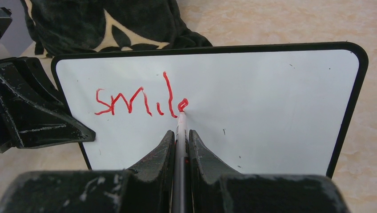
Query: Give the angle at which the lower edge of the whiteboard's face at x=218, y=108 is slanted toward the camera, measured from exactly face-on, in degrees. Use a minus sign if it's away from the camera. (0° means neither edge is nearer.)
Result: -27
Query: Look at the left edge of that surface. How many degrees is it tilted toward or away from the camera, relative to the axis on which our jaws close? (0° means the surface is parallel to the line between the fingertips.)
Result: 13° away
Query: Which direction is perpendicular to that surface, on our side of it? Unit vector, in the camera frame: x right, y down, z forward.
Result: x=-0.22, y=0.44, z=-0.87
